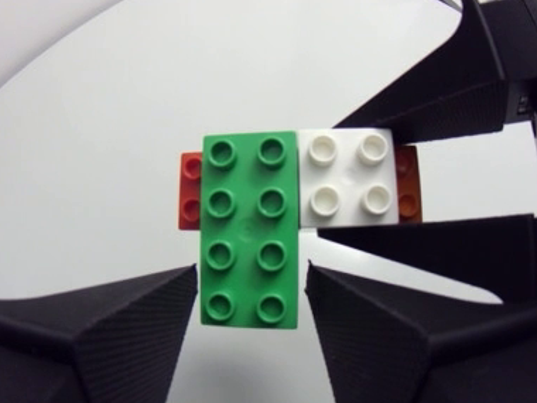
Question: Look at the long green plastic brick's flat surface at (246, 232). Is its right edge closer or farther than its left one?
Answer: Closer

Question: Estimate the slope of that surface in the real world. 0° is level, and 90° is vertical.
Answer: 23 deg

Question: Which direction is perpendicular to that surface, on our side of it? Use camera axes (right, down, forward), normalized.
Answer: (-0.09, -0.11, -0.99)

